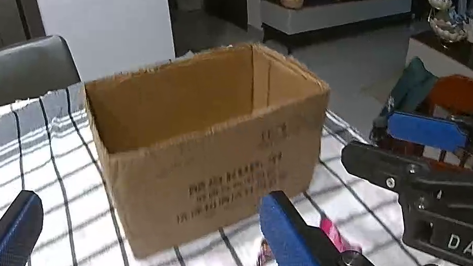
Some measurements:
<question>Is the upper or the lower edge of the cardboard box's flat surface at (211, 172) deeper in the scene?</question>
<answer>lower</answer>
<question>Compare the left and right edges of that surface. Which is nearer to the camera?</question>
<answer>left</answer>
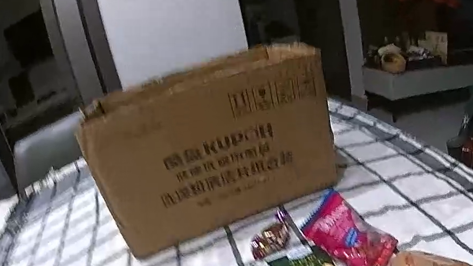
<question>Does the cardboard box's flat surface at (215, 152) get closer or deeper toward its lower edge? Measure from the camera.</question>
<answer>deeper</answer>
